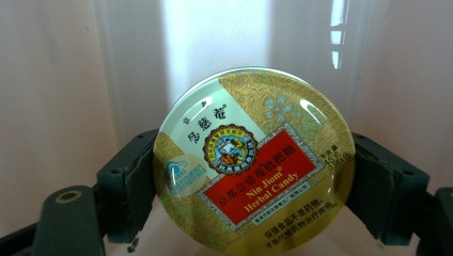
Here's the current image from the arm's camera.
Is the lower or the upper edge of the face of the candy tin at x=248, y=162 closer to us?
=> The upper edge
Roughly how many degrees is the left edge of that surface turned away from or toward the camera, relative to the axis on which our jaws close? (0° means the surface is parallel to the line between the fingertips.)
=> 1° away from the camera
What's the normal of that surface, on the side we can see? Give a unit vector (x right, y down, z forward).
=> x=-0.02, y=0.24, z=-0.97
